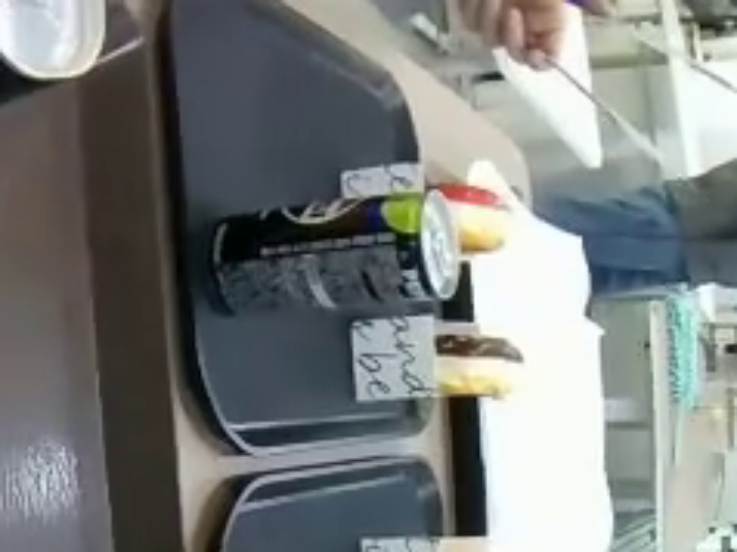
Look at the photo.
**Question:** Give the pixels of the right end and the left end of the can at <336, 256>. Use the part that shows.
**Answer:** <460, 247> and <212, 269>

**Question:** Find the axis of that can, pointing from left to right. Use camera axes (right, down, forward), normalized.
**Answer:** (0.89, -0.07, -0.46)

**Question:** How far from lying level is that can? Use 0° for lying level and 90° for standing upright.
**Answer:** 85°

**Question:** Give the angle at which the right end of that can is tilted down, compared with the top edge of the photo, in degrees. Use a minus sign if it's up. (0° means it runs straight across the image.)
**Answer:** -5

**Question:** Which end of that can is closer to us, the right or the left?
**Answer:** Right

